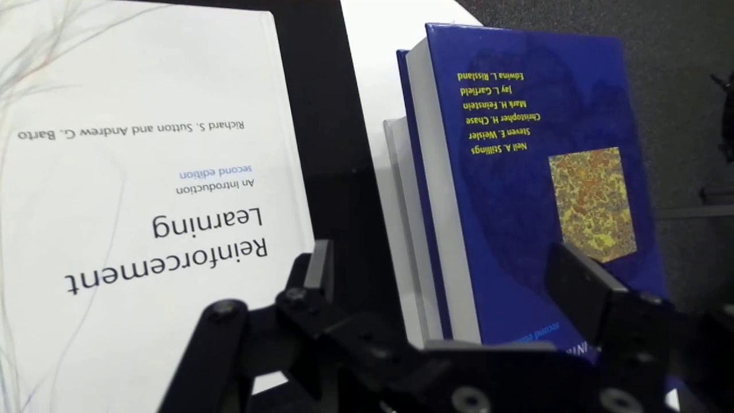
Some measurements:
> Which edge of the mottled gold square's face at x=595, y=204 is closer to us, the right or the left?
The left edge.
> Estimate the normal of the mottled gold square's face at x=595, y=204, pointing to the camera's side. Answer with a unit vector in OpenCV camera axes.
(0.46, -0.09, -0.88)
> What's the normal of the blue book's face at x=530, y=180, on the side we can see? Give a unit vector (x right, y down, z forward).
(0.45, -0.09, -0.89)
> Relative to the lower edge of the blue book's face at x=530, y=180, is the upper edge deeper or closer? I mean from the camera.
Deeper.
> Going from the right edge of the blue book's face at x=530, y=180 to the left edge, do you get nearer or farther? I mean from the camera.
Nearer.
